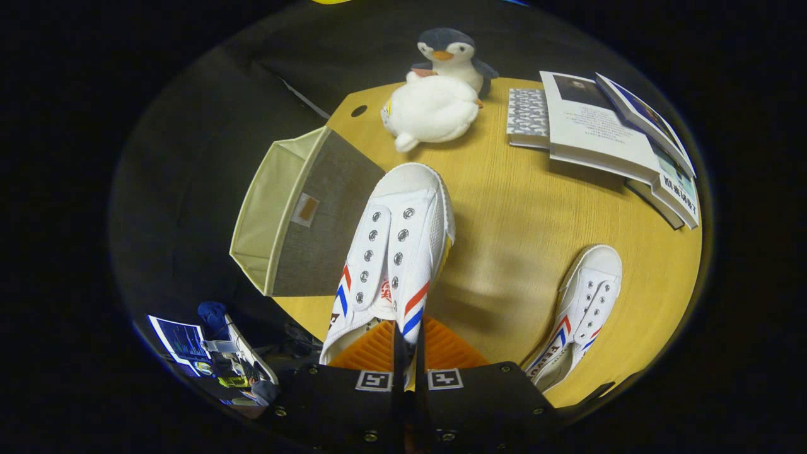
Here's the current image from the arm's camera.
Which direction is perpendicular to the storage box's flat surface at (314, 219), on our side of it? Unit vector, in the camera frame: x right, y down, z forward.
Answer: [0.88, 0.22, -0.42]
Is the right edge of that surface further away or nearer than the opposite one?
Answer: Further away
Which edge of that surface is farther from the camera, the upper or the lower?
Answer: The lower edge
